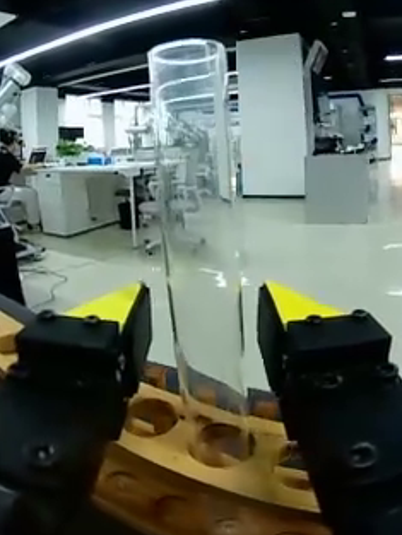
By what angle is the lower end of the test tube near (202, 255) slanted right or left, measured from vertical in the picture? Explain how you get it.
Ends: lower (220, 465); upper (189, 39)
Result: right by 4 deg
